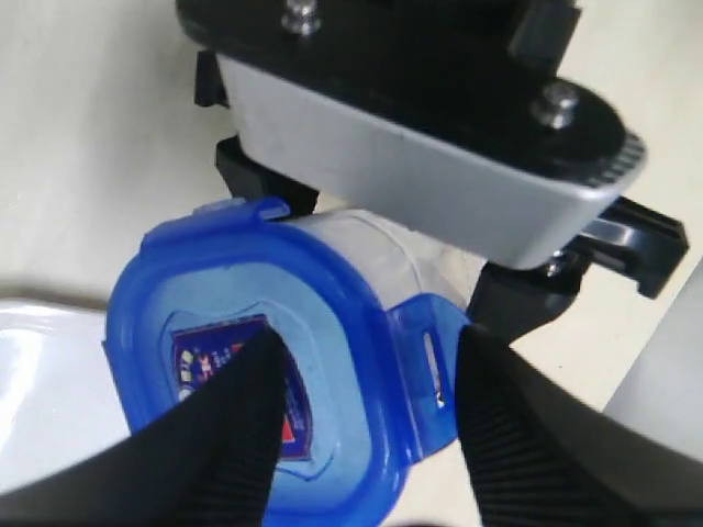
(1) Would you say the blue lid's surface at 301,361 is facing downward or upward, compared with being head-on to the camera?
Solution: down
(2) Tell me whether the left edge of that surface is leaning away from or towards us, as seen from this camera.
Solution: away
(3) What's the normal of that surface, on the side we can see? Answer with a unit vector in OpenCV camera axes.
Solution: x=-0.40, y=0.20, z=-0.89
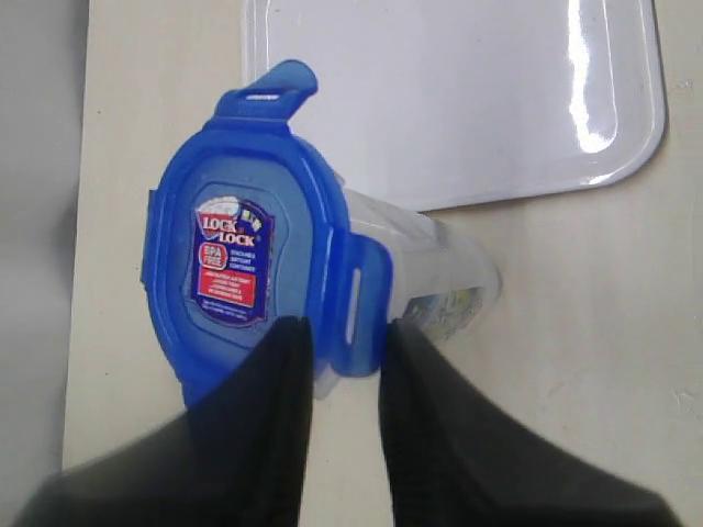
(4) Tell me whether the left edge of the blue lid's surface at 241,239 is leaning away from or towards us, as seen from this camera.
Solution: away
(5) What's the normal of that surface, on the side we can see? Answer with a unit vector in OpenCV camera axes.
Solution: x=-0.60, y=0.00, z=-0.80
